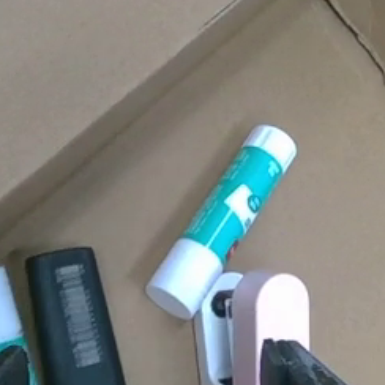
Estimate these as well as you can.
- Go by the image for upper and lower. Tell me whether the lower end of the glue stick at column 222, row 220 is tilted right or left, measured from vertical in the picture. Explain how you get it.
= Ends: lower column 165, row 310; upper column 280, row 129
Result: left
